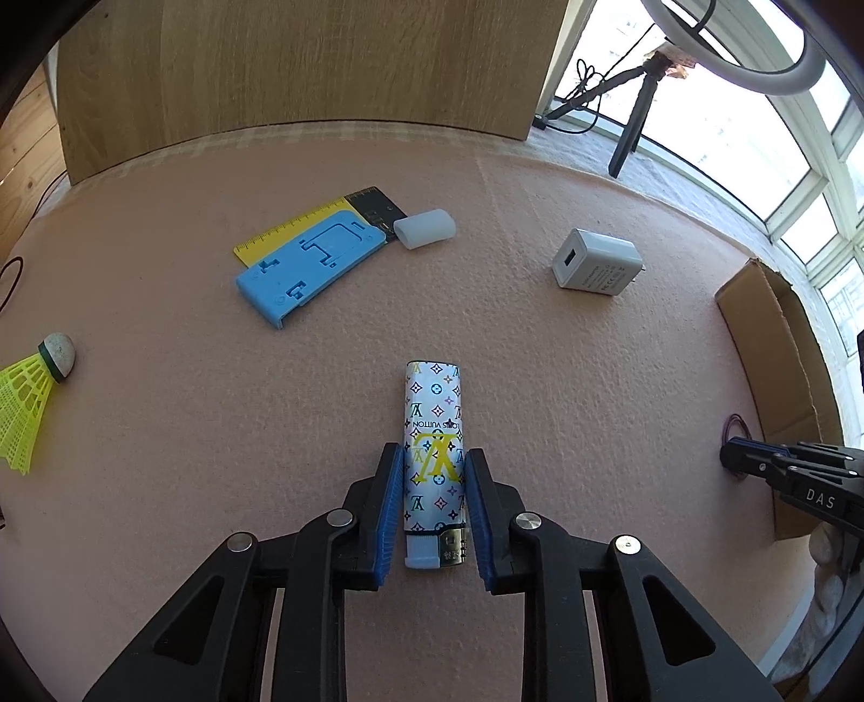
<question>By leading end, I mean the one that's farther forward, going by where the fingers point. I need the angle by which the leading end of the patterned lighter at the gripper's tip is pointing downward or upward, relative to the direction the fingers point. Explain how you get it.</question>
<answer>Ends: upper (431, 360); lower (437, 568)
Axis, lower to upper (right, down, forward): (-0.02, -0.88, 0.47)
Fingers: (-0.01, -0.21, 0.98)
Result: Upward by 50 deg.</answer>
